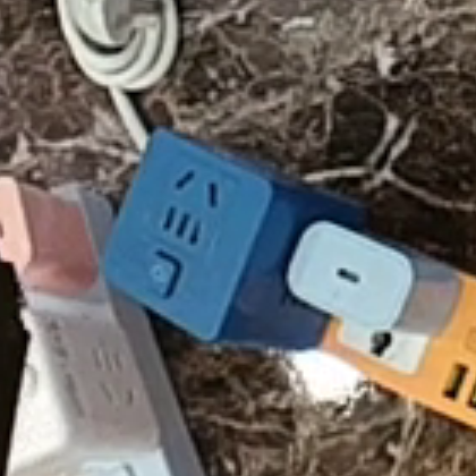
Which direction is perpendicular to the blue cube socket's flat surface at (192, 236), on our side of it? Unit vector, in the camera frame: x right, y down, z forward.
[-0.59, -0.15, -0.79]
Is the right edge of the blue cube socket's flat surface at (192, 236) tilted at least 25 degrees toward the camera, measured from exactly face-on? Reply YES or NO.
YES
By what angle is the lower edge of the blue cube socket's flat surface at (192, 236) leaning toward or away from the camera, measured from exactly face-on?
toward by 12 degrees
